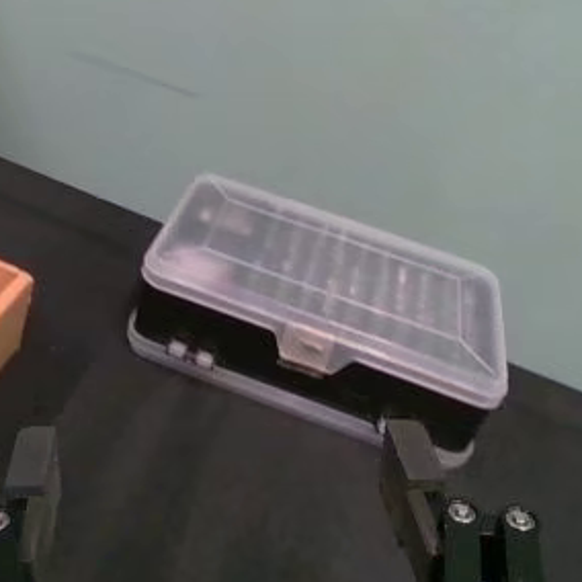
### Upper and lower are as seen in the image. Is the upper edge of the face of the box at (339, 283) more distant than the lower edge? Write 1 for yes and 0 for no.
1

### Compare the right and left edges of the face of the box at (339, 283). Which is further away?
the right edge

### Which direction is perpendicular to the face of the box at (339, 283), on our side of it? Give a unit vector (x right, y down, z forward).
x=0.29, y=-0.76, z=-0.59

